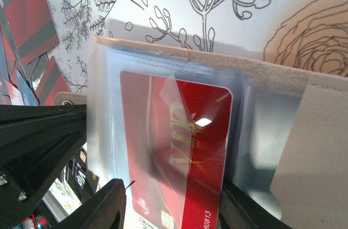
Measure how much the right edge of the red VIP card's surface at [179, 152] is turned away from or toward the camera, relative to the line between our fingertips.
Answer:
37 degrees toward.
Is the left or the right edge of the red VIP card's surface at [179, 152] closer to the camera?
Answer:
Right.
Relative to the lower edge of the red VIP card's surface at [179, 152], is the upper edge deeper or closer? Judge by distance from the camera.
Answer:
Closer.
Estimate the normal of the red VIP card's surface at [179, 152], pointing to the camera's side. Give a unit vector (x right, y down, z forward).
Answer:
x=-0.60, y=0.23, z=-0.77
